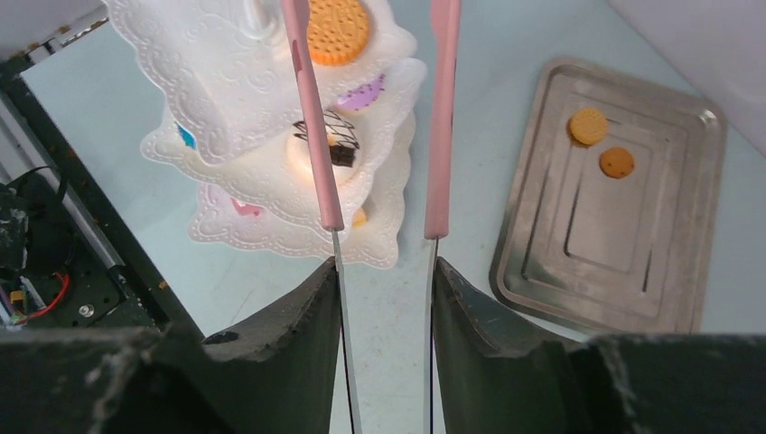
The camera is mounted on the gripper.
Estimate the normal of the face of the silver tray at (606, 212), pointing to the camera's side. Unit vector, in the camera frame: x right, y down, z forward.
x=0.03, y=-0.21, z=-0.98
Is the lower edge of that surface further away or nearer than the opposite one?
nearer
